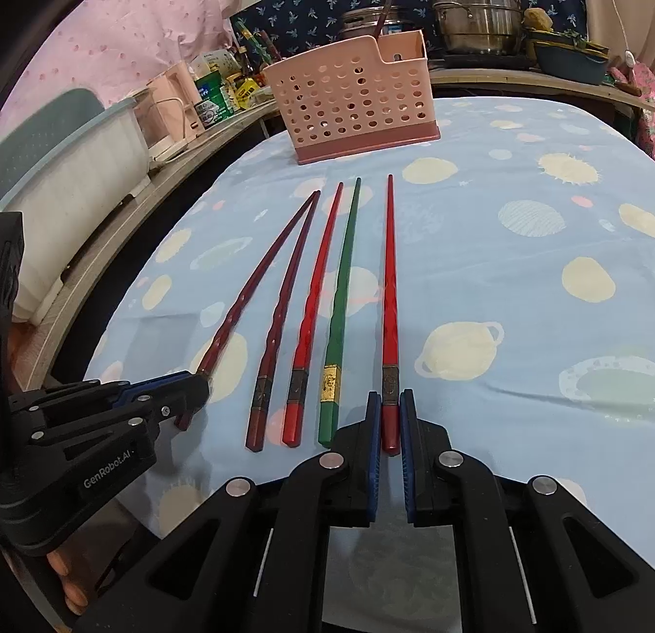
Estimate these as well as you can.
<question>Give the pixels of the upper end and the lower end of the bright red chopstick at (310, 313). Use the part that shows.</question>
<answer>(341, 182) and (290, 447)</answer>
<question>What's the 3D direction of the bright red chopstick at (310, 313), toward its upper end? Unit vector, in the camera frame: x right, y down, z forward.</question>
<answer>[0.12, -0.78, 0.61]</answer>
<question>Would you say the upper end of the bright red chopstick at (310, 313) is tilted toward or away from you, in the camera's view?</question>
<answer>away from me</answer>
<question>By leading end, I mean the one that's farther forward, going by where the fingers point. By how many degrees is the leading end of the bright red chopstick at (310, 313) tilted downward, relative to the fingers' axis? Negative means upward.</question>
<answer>-39</answer>
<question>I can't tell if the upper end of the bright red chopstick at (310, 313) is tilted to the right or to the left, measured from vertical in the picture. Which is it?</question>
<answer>to the right</answer>
